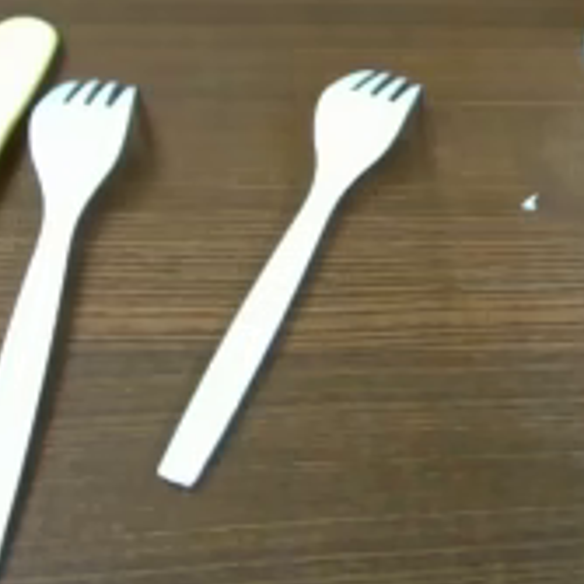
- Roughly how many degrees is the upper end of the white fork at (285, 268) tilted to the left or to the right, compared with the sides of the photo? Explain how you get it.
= Ends: upper (387, 70); lower (174, 483)
Result: right by 27°
